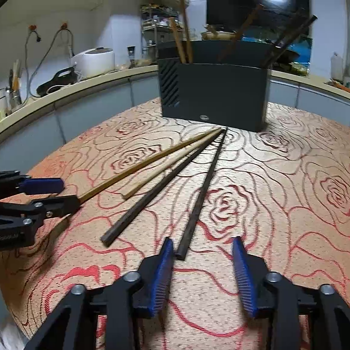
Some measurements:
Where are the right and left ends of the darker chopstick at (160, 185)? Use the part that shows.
(221, 131) and (103, 243)

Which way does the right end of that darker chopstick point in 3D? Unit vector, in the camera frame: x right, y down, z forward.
(0.54, -0.51, 0.67)

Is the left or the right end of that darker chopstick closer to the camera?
left

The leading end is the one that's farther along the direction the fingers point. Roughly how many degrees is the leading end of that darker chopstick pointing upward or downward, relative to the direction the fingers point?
26° up

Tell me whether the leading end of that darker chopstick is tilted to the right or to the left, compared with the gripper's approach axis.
right

